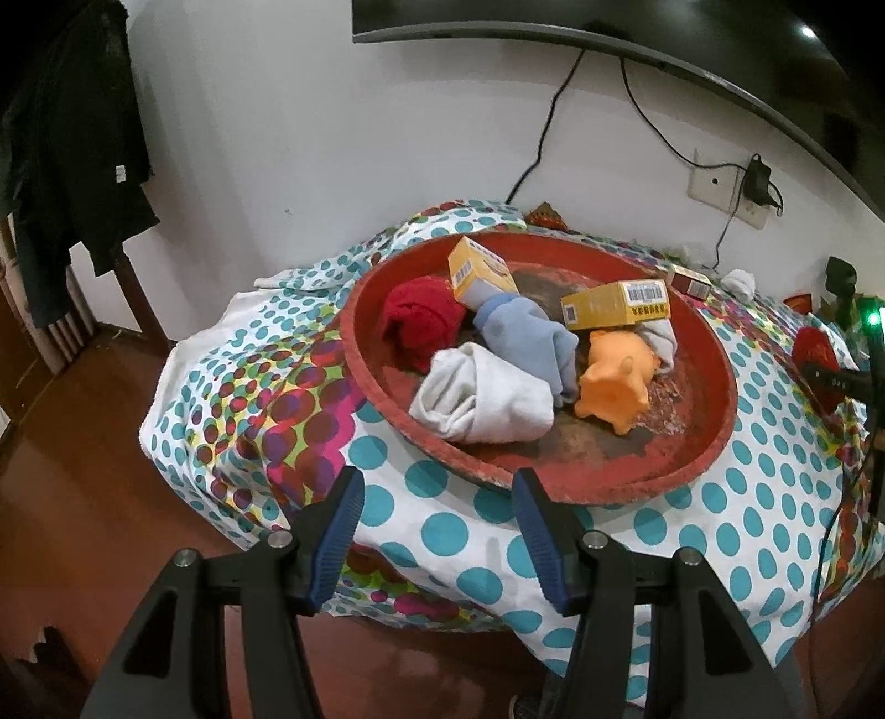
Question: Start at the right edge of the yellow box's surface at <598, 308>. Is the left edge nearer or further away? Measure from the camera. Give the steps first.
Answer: Normal (right, down, forward): [-0.97, 0.17, -0.18]
Result: Further away.

